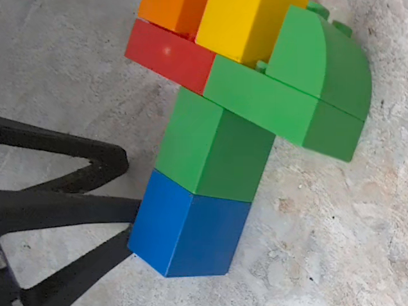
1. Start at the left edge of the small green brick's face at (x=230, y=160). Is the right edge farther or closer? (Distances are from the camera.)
farther
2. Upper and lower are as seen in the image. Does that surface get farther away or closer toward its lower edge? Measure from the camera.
farther away
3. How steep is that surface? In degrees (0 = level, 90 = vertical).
84 degrees
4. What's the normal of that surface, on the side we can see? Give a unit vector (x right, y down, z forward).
x=0.42, y=0.33, z=-0.85
